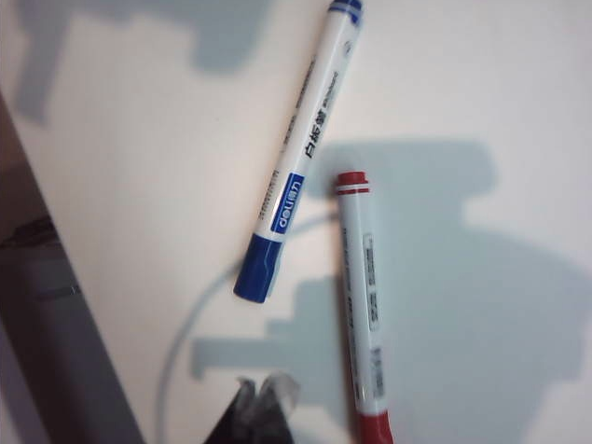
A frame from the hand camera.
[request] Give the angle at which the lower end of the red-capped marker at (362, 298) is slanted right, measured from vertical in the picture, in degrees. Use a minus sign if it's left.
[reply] 4
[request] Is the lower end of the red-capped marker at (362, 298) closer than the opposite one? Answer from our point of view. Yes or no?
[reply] No.
